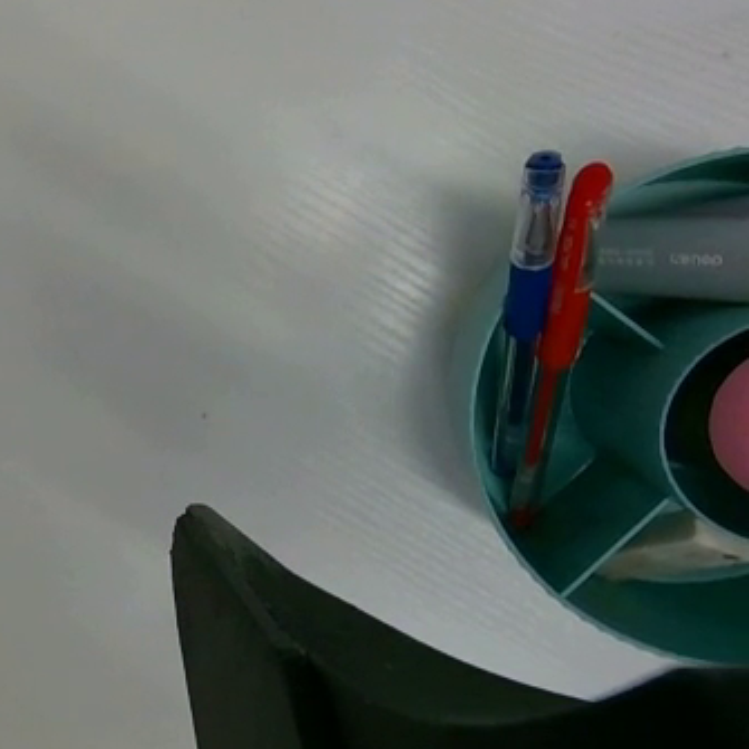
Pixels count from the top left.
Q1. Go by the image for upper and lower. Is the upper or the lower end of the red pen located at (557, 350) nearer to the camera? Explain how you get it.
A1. Ends: upper (595, 163); lower (520, 527)
Axis, lower to upper (right, down, forward): [0.00, -0.68, -0.73]
Result: Upper.

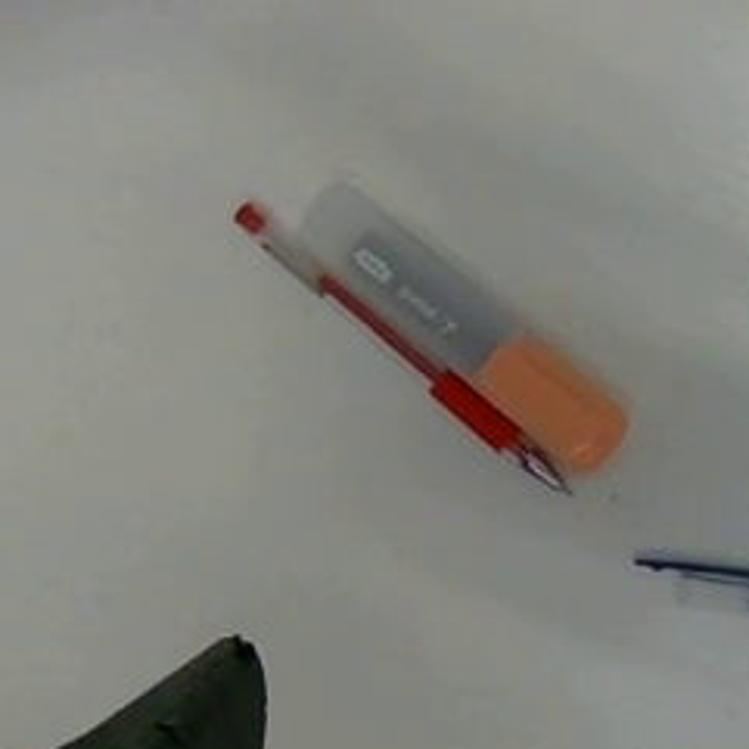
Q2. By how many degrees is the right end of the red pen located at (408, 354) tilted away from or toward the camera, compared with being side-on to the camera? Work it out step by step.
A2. Ends: right (570, 492); left (238, 208)
Axis, left to right (right, down, forward): [0.73, 0.63, -0.28]
Result: 16 deg toward.

